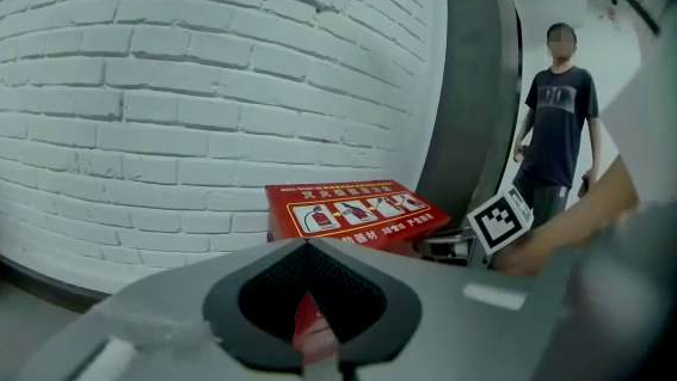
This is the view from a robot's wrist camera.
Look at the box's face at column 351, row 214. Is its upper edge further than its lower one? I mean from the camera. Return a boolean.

true

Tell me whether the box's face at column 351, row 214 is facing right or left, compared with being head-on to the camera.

right

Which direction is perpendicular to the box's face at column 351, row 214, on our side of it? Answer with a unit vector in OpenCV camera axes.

(0.25, -0.84, -0.47)

